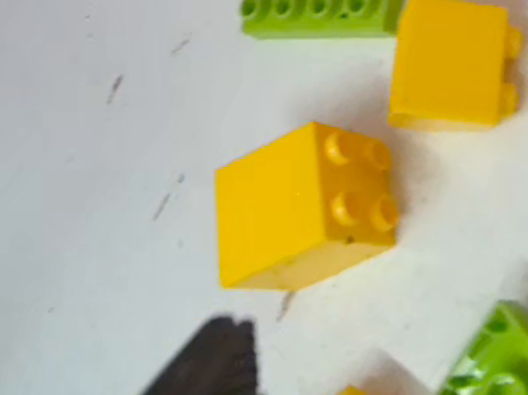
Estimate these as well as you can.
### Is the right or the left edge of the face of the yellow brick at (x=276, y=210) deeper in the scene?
Left.

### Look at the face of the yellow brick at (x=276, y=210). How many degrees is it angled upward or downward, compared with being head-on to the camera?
8 degrees up.

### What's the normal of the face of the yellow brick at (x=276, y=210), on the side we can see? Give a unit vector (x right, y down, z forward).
[-0.71, -0.12, -0.70]

